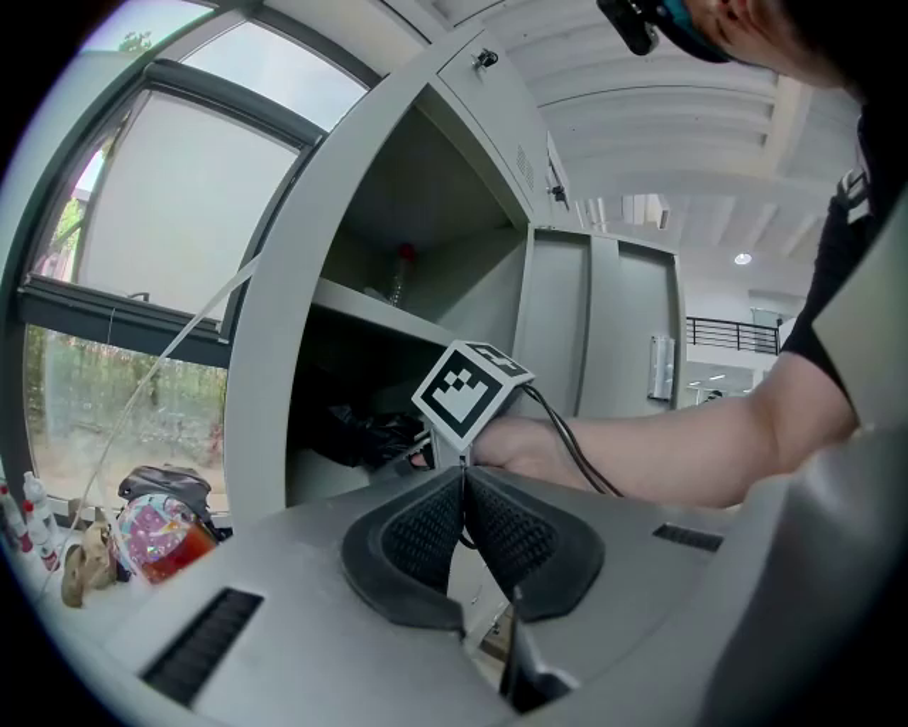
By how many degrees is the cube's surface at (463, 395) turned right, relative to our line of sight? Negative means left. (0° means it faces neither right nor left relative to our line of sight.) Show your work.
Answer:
Normal (right, down, forward): x=-0.37, y=-0.25, z=-0.90
Result: -19
